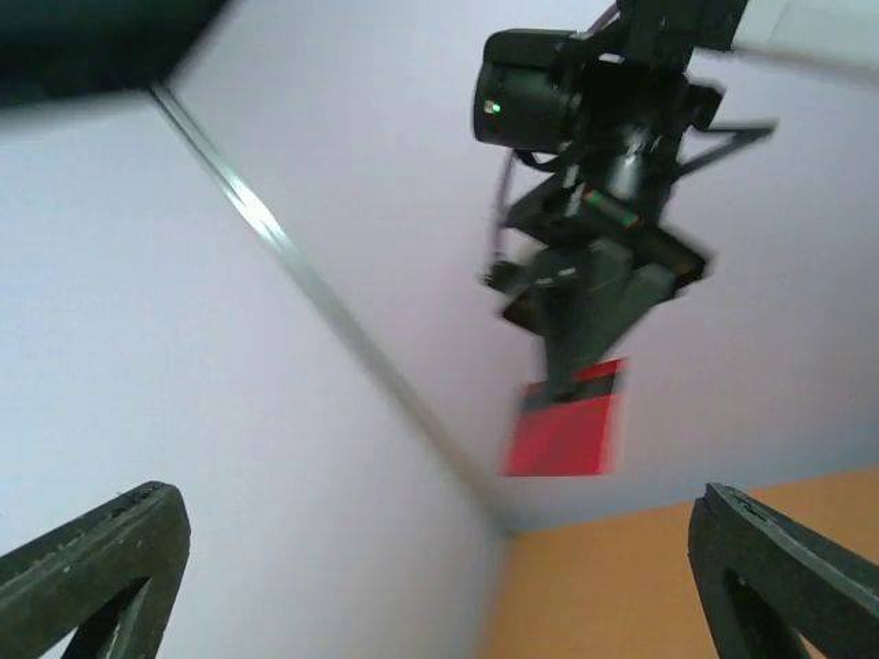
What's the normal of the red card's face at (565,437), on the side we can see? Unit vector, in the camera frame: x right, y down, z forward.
(-0.77, -0.47, -0.42)
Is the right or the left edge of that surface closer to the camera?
the right edge
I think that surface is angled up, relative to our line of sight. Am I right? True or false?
true
